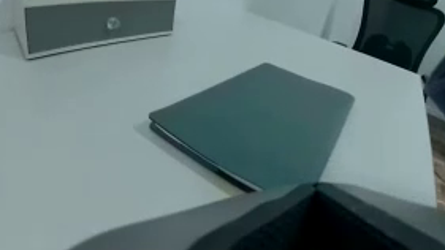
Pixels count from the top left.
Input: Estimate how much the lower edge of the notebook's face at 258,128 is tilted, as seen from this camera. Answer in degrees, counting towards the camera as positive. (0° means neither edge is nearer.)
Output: 52
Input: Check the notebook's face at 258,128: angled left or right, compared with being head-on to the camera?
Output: Right
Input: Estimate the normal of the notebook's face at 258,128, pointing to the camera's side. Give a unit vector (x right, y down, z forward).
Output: (0.09, -0.79, -0.61)
